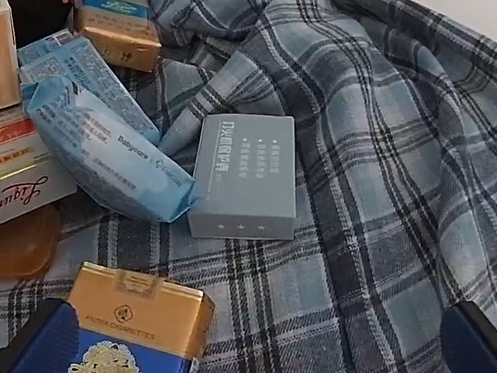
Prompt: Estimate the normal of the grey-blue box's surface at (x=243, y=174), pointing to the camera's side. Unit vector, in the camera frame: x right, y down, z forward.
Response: (-0.01, -0.62, -0.79)

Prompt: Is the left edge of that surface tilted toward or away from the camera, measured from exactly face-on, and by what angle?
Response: away by 1°

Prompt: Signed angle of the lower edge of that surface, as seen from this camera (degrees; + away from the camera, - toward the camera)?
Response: -40

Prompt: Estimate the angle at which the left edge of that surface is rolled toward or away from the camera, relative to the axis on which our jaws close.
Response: 0°

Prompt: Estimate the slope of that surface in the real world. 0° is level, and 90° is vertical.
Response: 2°

